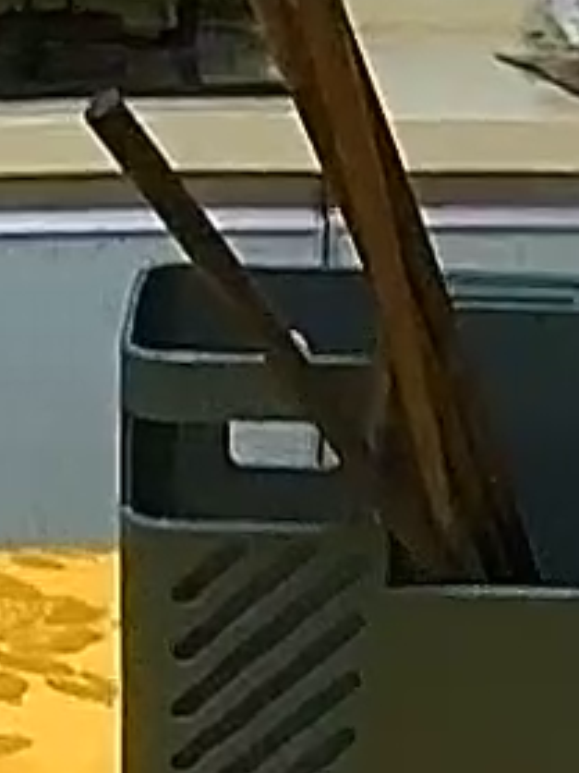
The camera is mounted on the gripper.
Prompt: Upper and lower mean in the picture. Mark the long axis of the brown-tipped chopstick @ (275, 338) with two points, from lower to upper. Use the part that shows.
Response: (452, 580) and (93, 99)

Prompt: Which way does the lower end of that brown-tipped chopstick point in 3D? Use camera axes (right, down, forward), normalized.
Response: x=0.51, y=0.68, z=0.53

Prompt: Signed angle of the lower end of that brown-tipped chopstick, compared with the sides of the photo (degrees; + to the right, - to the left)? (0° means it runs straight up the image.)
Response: 37

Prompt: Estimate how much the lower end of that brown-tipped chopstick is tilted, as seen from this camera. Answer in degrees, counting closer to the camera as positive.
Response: -31

